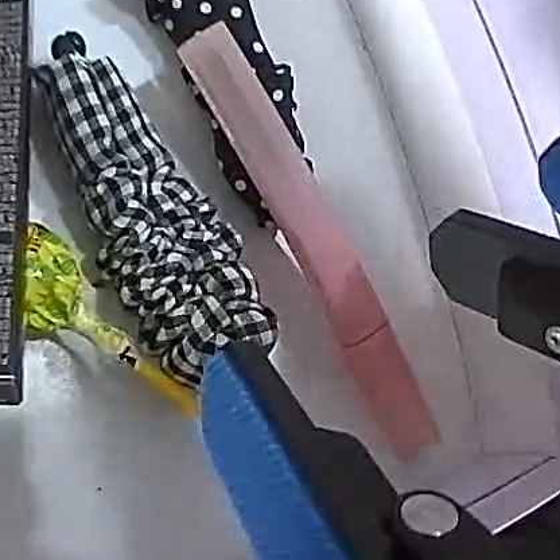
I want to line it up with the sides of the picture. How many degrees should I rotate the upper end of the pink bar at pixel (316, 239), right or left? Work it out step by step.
Ends: upper (196, 31); lower (421, 453)
Result: turn it 28° right
